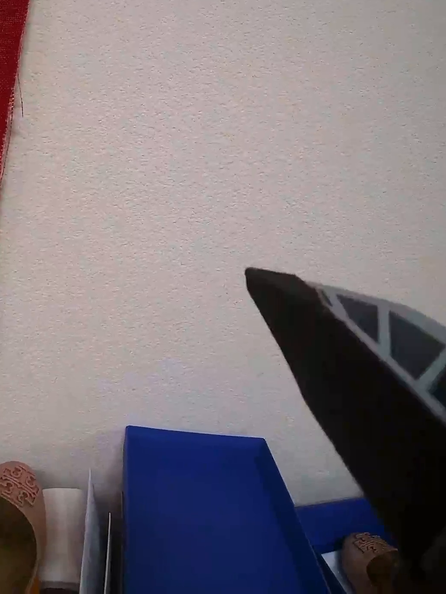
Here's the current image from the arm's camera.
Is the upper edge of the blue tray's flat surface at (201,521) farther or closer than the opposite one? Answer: Farther.
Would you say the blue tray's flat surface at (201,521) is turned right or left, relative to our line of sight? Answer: Right.
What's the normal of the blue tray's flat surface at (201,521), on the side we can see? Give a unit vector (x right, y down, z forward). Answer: (0.21, -0.91, -0.37)
